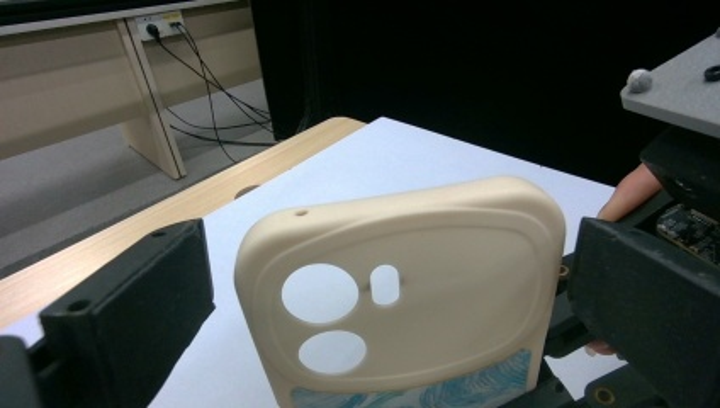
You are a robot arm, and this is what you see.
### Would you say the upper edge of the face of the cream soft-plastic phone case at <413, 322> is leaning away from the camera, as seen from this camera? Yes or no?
no

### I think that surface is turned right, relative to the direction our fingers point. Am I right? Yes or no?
yes

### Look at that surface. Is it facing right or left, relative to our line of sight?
right

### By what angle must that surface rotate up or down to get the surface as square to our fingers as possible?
turn it up by 9 degrees

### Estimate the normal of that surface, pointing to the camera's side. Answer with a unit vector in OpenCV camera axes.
x=0.17, y=0.44, z=-0.88

